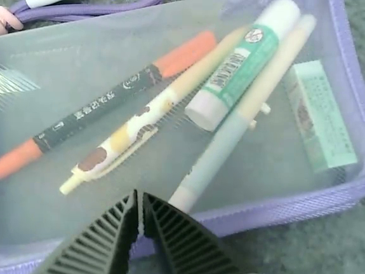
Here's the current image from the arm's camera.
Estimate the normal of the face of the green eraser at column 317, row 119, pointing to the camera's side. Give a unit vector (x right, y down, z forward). [-0.07, -0.27, -0.96]
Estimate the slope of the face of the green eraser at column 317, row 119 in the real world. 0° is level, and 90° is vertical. 10°.
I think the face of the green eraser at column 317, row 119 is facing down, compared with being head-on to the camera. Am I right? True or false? False.
